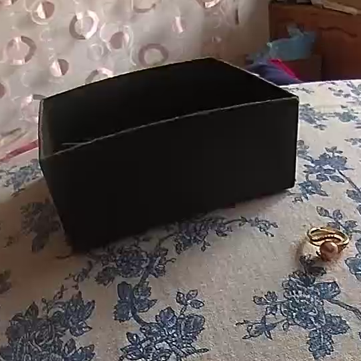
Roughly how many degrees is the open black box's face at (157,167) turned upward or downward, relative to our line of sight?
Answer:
Downward by 24 degrees.
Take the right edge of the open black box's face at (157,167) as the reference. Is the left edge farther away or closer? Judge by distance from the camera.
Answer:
Closer.
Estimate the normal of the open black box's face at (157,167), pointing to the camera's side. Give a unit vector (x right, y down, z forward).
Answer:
x=0.30, y=0.43, z=-0.85
